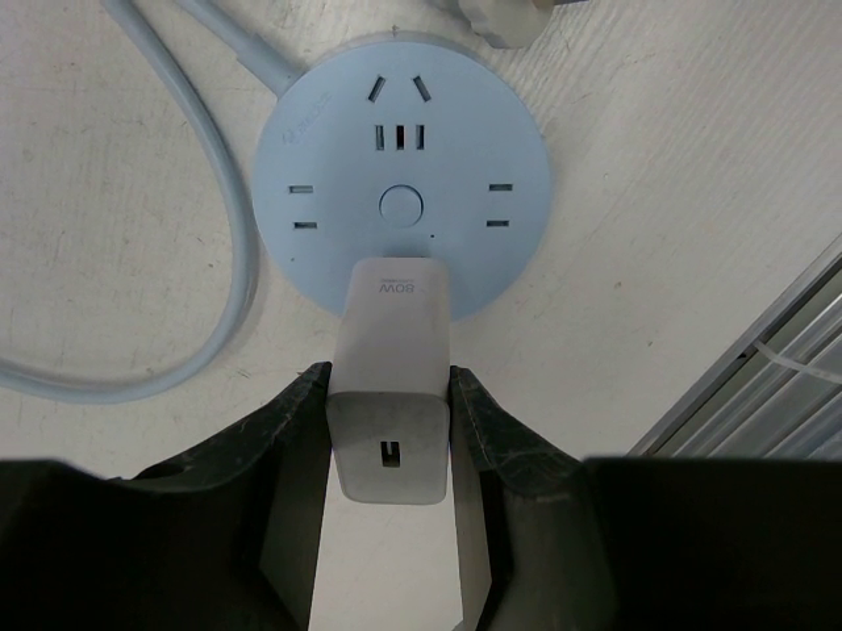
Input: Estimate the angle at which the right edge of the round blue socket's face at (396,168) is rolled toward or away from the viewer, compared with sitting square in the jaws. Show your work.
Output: Normal (right, down, forward): (0.02, 0.52, -0.85)
Line between the fingertips: (1.00, 0.00, 0.01)
Result: Away from the viewer by 1 degree.
